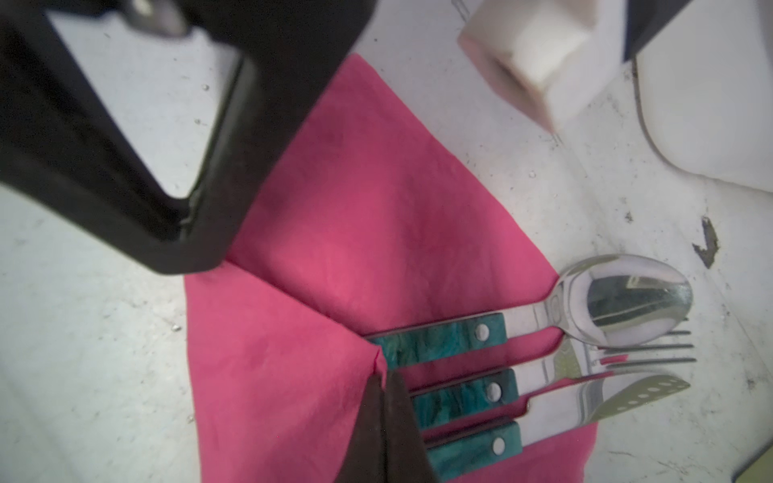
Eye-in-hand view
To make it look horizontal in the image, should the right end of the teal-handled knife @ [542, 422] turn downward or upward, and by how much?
Turn it downward by 23 degrees.
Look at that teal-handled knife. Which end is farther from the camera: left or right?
The right end.
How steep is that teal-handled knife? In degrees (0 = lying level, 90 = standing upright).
1 degree.
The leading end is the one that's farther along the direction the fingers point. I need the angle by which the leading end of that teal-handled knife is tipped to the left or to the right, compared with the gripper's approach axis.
To the right by 72 degrees.
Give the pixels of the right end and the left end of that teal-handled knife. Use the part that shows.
[673, 367] and [431, 468]
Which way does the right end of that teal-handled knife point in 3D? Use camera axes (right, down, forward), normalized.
x=0.94, y=-0.10, z=0.33
